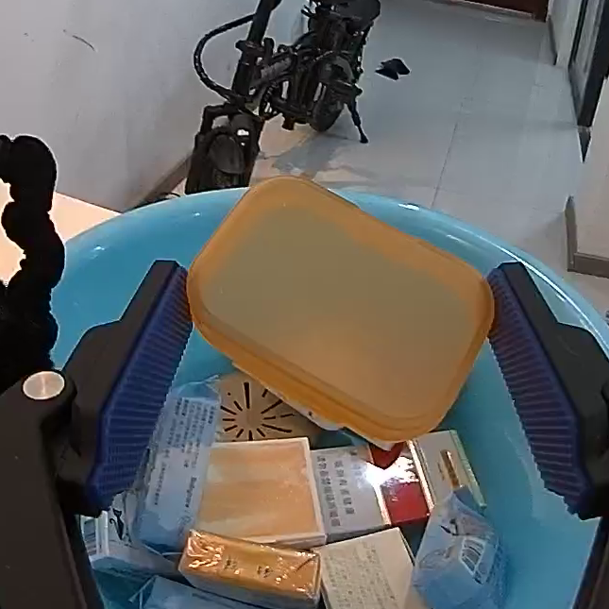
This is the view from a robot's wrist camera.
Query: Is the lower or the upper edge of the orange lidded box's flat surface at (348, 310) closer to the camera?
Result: Lower.
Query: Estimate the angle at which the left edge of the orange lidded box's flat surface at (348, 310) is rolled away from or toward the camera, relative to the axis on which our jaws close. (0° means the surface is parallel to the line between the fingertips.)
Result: 1° away.
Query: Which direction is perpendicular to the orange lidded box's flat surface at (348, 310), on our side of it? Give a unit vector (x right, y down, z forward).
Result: x=-0.08, y=-0.25, z=-0.96
